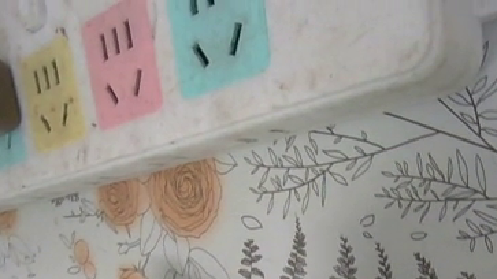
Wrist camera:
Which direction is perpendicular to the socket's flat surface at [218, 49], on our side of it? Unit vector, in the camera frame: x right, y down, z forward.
x=-0.66, y=-0.01, z=-0.75
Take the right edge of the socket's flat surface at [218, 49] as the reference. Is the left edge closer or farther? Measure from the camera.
farther
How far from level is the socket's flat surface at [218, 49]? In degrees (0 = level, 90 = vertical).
1°
